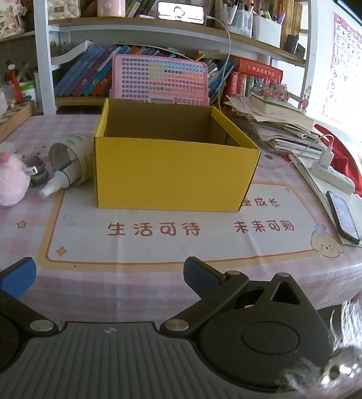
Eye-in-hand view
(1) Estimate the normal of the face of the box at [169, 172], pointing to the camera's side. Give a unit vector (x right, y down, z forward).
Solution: [0.19, 0.64, -0.74]
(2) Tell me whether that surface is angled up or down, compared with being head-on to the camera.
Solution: down
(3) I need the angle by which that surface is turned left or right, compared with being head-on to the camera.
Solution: right by 11 degrees
